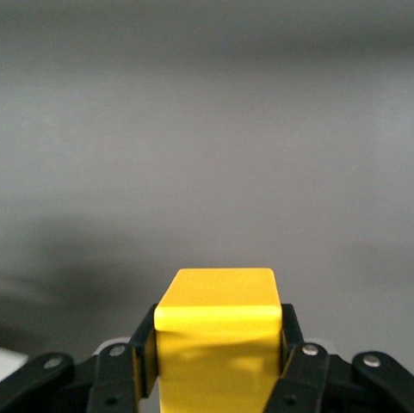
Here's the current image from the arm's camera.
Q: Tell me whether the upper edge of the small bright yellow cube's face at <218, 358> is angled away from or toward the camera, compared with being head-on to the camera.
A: Toward
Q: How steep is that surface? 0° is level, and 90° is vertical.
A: 1 deg
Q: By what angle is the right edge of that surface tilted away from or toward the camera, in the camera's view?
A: 4 deg toward
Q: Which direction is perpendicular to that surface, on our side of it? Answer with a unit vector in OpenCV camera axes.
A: x=-0.09, y=0.16, z=-0.98
